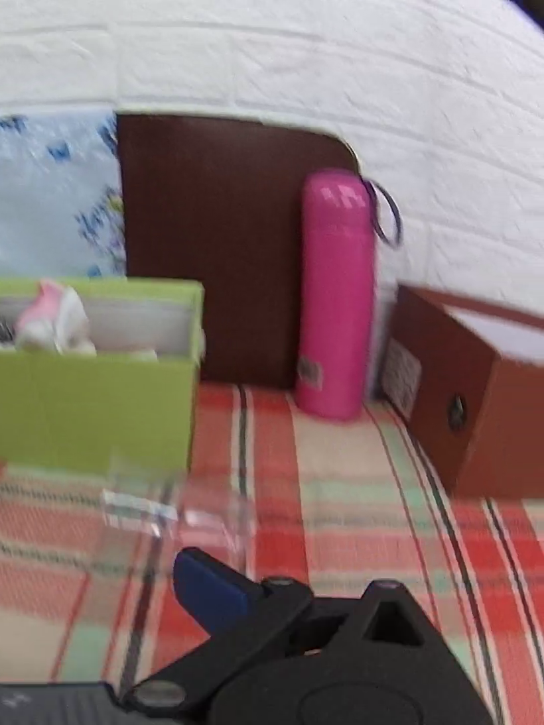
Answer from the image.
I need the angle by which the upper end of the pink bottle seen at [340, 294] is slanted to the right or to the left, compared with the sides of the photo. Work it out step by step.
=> Ends: upper [341, 169]; lower [325, 419]
Result: 4 degrees right
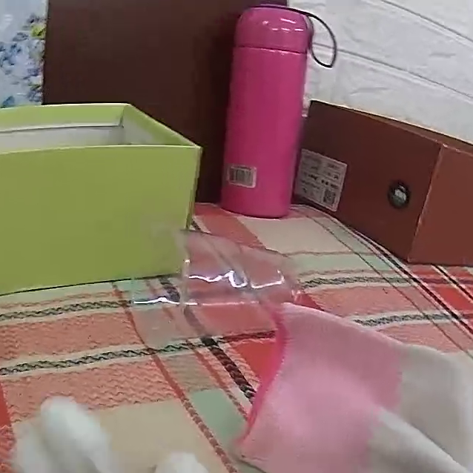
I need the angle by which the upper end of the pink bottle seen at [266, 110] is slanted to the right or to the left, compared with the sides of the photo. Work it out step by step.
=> Ends: upper [275, 7]; lower [256, 216]
Result: 5 degrees right
